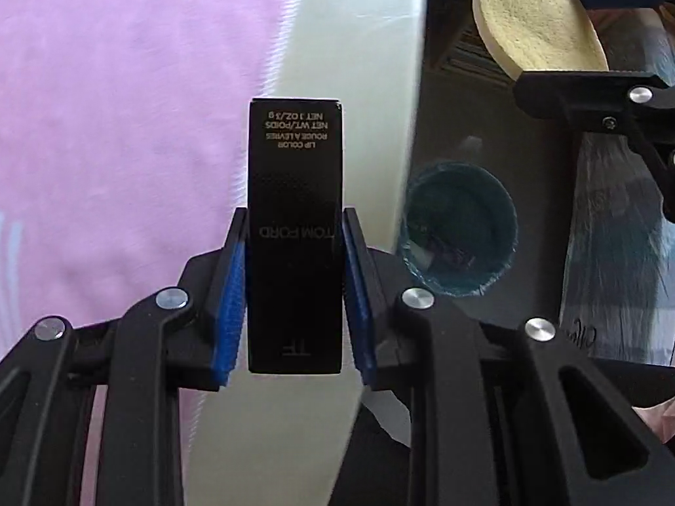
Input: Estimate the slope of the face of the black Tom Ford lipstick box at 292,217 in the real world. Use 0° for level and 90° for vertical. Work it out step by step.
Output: Normal (right, down, forward): [0.14, 0.14, -0.98]
Up: [0.15, -0.03, -0.99]
Result: 9 degrees
